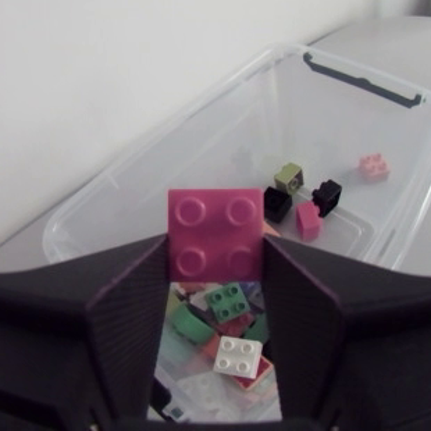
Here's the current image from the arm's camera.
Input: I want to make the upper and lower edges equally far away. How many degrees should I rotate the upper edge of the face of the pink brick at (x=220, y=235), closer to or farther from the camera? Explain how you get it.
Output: Normal (right, down, forward): (0.01, 0.04, -1.00)
Result: turn it farther from the camera by 6°
